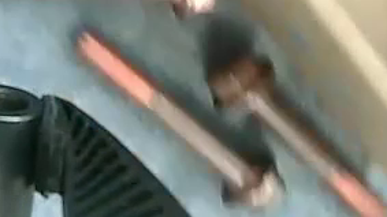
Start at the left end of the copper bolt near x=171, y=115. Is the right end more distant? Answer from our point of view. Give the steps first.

Ends: right x=273, y=204; left x=80, y=36
Axis, left to right (right, down, forward): [0.71, 0.63, 0.33]
Result: yep

